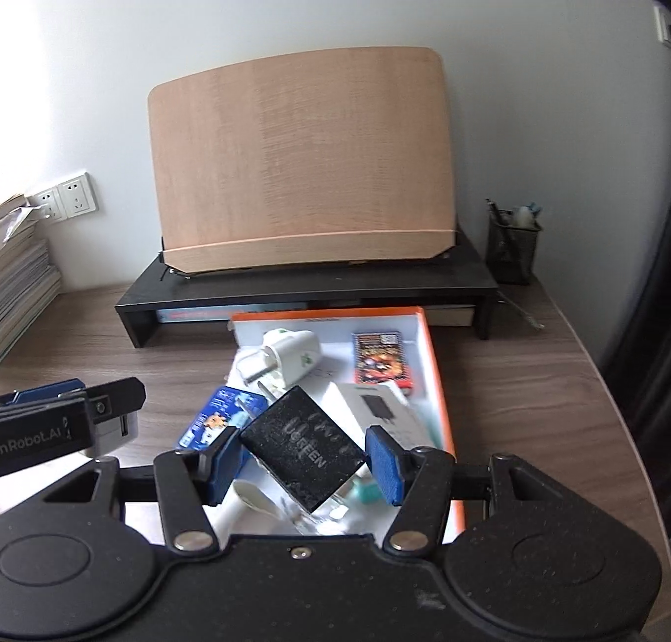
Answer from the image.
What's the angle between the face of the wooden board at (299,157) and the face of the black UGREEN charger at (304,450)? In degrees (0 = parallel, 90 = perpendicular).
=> 45 degrees
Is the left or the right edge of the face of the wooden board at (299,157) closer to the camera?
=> Right
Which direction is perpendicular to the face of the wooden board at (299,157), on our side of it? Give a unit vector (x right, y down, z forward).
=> (-0.08, 0.36, -0.93)
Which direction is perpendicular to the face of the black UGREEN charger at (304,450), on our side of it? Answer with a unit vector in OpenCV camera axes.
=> (0.04, -0.40, -0.91)
